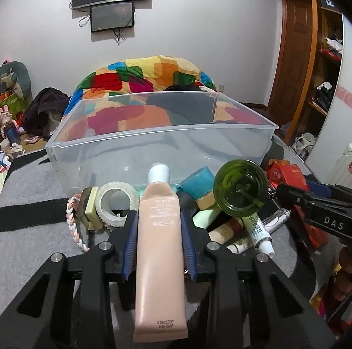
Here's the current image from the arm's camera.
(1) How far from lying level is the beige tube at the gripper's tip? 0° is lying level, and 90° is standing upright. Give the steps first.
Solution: Ends: upper [158, 163]; lower [161, 343]
Axis, lower to upper (right, down, forward): [-0.09, -0.62, 0.78]
Up: [0.07, -0.77, -0.64]
Result: 2 deg
